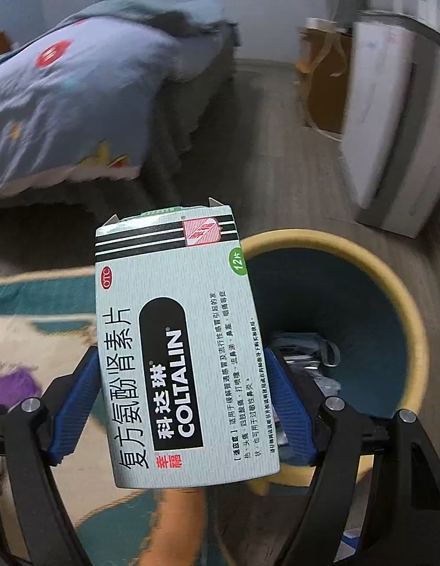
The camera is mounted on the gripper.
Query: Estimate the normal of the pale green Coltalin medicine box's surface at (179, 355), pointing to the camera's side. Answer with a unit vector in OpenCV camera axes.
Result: [0.00, -0.39, -0.92]
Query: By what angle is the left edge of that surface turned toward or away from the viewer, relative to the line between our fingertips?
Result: Away from the viewer by 7 degrees
